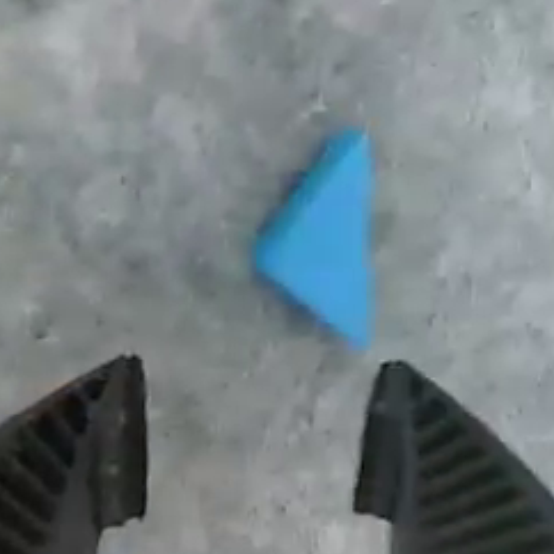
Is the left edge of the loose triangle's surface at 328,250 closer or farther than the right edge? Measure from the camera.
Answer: Closer.
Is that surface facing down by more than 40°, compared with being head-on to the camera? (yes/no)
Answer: No.
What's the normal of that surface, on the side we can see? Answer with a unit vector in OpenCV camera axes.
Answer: x=0.58, y=0.26, z=-0.77
